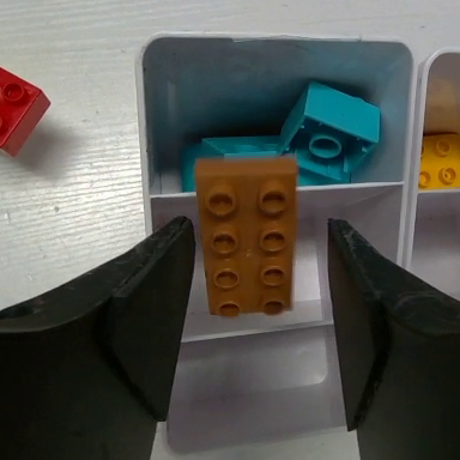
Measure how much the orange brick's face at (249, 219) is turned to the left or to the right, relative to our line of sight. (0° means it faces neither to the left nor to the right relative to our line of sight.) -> 3 degrees to the left
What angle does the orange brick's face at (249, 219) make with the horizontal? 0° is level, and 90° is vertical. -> 44 degrees
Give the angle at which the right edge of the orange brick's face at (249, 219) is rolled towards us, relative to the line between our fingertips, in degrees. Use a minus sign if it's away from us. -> -1
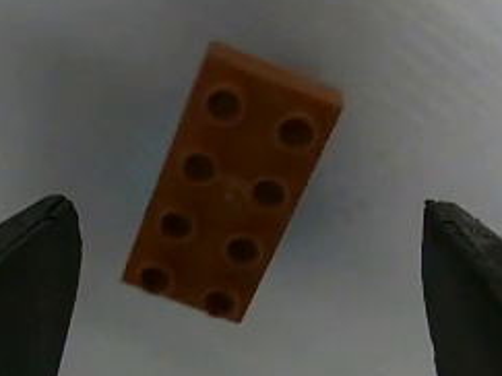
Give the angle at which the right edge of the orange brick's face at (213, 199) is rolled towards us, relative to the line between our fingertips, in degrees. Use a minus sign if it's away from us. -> 2
